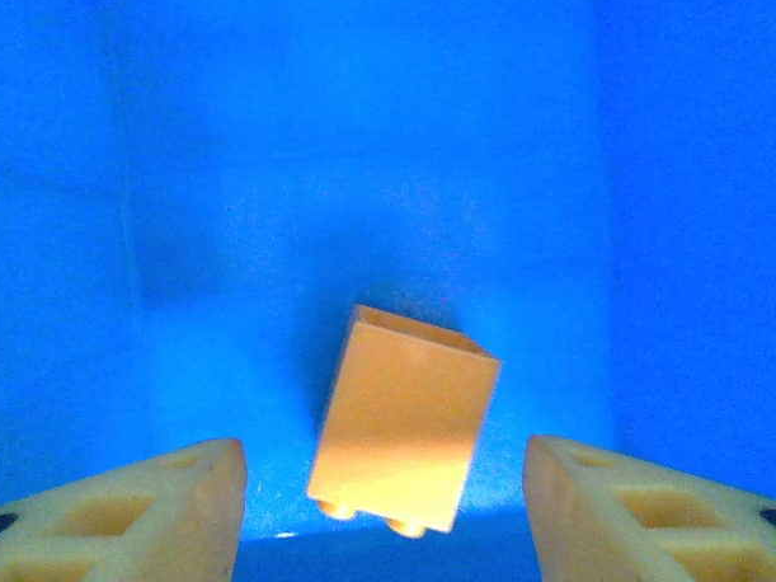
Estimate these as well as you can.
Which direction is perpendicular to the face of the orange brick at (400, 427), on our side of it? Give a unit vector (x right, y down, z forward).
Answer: [0.08, 0.08, -0.99]
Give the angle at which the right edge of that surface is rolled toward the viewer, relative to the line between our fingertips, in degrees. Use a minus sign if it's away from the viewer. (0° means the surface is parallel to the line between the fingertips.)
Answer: -4
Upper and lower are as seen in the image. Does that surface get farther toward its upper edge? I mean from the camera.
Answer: no
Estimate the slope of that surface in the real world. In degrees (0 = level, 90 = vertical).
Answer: 1 degree
